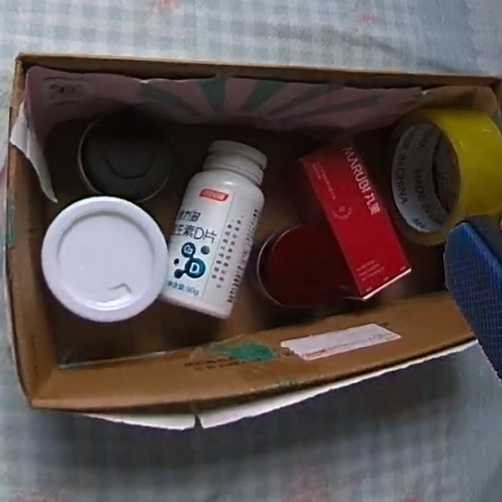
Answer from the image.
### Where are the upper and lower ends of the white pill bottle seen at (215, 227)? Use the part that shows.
(238, 142) and (191, 311)

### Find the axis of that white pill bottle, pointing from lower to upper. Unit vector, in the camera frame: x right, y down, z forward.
x=0.24, y=-0.95, z=0.19

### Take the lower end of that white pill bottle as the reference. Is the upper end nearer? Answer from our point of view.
No

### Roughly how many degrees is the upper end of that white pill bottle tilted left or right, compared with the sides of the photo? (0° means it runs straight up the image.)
16 degrees right

